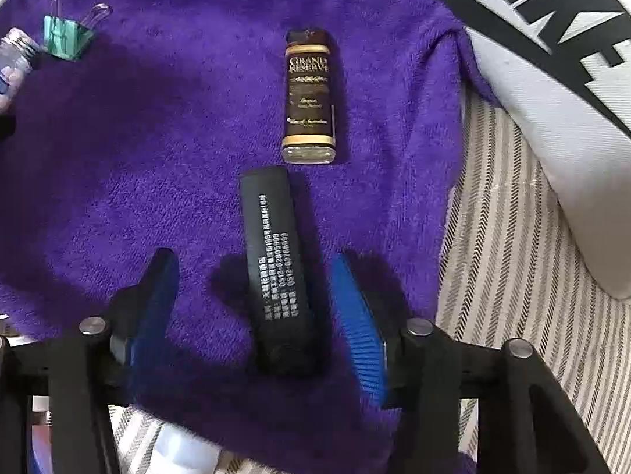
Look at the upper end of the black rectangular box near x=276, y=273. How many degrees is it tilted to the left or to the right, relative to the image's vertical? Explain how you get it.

Ends: upper x=261, y=168; lower x=290, y=377
Result: To the left by 8°.

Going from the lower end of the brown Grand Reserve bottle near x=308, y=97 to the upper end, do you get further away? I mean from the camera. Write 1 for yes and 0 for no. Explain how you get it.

Ends: upper x=304, y=30; lower x=311, y=164
Axis, lower to upper (right, down, forward): [-0.02, -0.96, 0.29]
Result: 1

